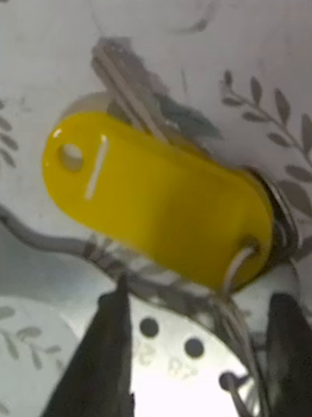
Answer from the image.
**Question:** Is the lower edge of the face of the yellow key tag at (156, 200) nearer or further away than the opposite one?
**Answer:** further away

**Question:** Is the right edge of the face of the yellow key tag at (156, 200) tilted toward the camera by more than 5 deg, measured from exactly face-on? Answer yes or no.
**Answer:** yes

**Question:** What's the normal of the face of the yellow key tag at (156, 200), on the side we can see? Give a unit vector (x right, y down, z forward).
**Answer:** (-0.25, 0.38, -0.89)

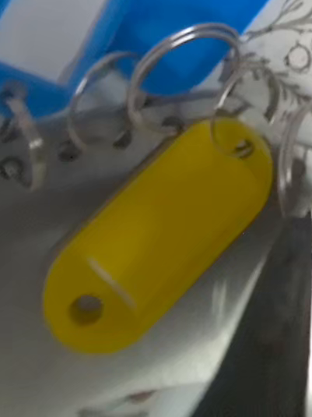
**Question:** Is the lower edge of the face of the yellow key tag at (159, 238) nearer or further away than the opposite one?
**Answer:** further away

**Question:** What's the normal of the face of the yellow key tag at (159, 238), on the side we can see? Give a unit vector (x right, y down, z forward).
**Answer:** (-0.06, 0.40, -0.91)

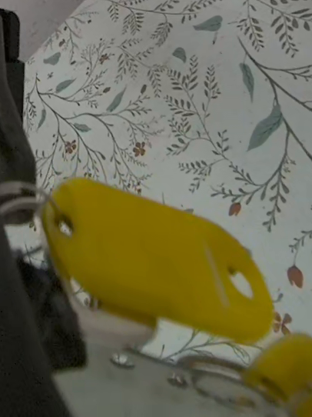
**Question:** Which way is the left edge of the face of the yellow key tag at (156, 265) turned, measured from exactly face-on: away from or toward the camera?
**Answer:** toward

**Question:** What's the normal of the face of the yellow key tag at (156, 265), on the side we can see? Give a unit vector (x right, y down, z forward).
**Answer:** (0.55, -0.50, -0.67)

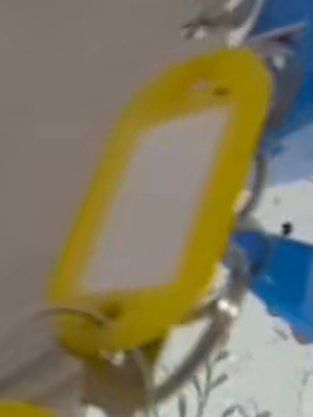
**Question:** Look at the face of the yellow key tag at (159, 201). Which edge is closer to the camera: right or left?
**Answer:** right

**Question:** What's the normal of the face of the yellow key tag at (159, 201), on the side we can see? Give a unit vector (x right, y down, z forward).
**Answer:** (-0.44, -0.62, -0.65)

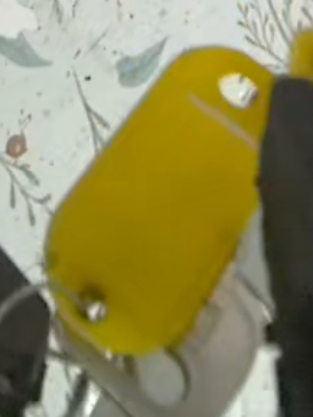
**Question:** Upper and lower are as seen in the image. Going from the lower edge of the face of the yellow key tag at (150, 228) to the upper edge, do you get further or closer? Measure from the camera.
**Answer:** further

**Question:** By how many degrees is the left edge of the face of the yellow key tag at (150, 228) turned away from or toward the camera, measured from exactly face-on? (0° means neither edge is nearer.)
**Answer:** away by 10 deg

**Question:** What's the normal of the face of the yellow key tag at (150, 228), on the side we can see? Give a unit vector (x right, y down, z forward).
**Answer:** (-0.16, -0.39, -0.90)

